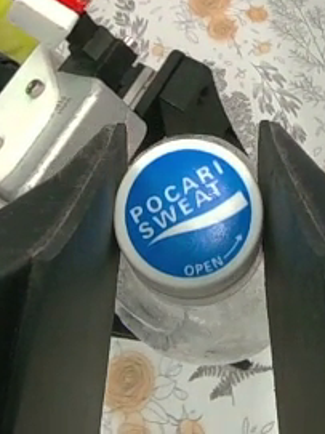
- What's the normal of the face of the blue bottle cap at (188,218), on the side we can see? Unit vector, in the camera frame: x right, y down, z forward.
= x=-0.07, y=-0.27, z=-0.96
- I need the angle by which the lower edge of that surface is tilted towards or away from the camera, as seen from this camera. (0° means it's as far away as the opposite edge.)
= 15° towards the camera.
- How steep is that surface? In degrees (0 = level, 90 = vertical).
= 13°.
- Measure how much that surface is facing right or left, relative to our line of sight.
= 2° left.
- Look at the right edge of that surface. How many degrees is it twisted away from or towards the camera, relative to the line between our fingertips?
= 1° towards the camera.
